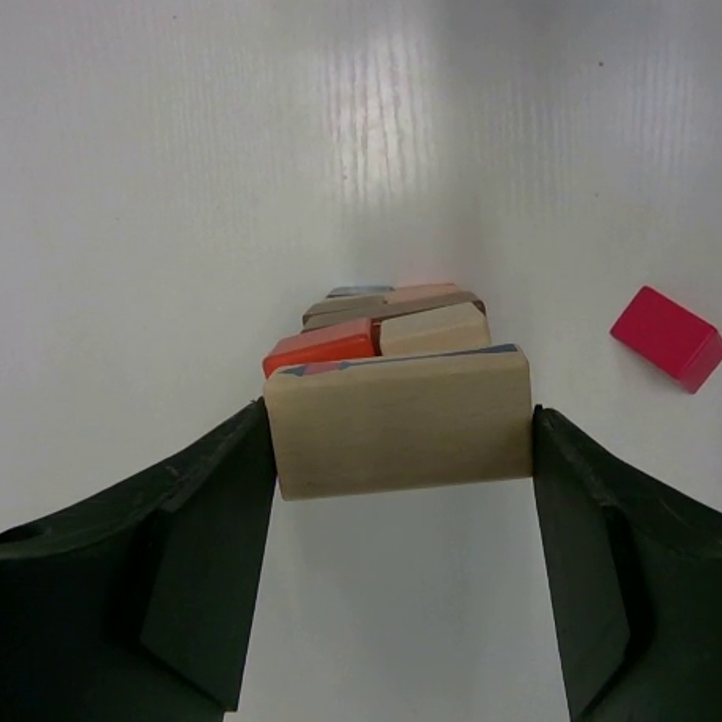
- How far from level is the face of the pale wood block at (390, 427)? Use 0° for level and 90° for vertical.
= 3°
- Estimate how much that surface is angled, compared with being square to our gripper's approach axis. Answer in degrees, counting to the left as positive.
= -2
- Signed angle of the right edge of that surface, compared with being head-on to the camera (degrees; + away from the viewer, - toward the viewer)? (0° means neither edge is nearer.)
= -2
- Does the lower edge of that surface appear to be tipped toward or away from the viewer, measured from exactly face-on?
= Away
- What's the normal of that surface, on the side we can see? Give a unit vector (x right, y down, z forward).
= x=-0.09, y=0.27, z=-0.96
